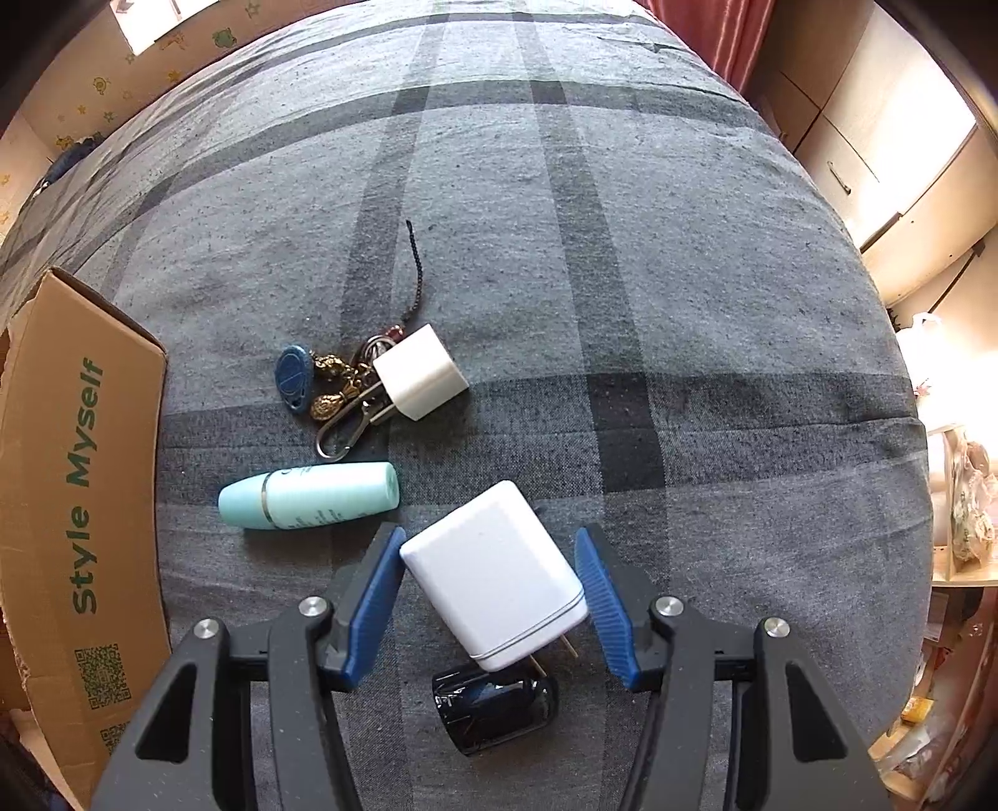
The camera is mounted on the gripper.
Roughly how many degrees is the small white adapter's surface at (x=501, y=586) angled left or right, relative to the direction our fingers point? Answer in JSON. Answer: {"direction": "left", "degrees": 3}
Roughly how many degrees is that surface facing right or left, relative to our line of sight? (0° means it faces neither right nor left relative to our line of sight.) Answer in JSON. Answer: {"direction": "left", "degrees": 1}
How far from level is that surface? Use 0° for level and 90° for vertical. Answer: 2 degrees
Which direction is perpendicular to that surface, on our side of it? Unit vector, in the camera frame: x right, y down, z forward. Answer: (-0.03, -0.27, -0.96)
